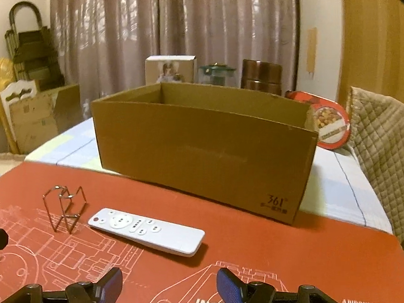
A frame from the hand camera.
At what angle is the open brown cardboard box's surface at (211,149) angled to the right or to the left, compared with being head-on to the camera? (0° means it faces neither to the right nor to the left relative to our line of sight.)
23 degrees left
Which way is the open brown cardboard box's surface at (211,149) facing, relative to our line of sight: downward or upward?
down
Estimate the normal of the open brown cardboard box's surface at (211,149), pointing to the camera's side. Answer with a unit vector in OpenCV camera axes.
x=-0.40, y=0.38, z=-0.84
